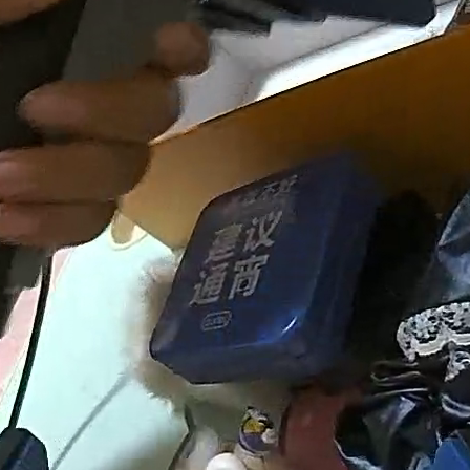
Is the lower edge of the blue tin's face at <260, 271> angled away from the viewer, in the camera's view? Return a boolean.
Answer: false
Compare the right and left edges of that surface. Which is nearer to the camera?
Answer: right
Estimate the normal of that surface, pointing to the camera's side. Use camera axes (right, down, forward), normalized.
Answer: [-0.66, -0.54, -0.52]
